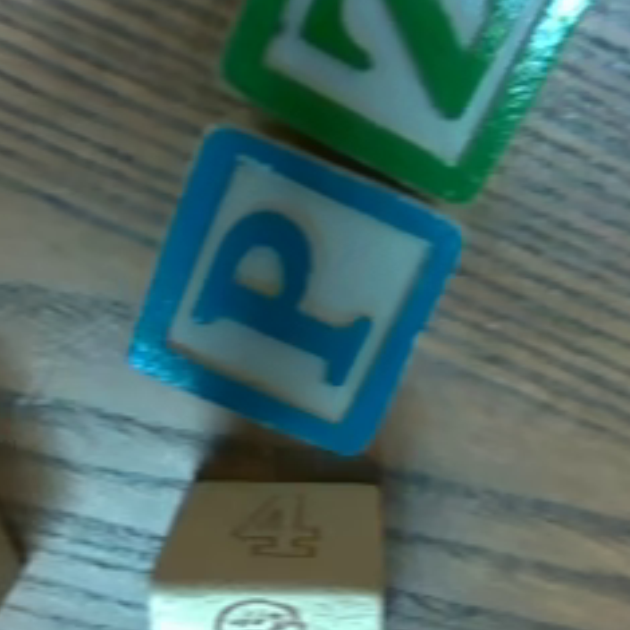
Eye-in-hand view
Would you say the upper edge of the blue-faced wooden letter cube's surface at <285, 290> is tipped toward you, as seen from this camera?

yes

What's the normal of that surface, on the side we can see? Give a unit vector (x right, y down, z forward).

(-0.06, 0.26, -0.96)

